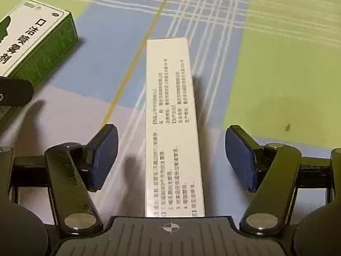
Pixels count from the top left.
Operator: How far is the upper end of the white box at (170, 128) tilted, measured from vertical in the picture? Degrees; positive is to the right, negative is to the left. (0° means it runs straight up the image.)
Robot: -2
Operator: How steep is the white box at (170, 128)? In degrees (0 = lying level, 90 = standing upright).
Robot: 2°
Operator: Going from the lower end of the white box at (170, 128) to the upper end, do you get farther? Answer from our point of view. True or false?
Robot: true
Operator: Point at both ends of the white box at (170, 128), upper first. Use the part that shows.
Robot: (168, 38) and (173, 218)
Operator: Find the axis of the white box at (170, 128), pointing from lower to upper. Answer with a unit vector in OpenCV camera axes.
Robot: [-0.03, -0.87, 0.49]
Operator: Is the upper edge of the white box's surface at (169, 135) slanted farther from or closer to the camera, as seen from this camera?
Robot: farther
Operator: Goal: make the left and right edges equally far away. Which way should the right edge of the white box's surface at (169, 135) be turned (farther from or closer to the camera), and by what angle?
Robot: turn it farther from the camera by 2°
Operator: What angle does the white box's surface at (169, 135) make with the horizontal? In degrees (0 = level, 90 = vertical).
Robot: 3°
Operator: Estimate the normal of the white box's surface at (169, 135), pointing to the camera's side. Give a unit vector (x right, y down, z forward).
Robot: [-0.03, -0.49, -0.87]
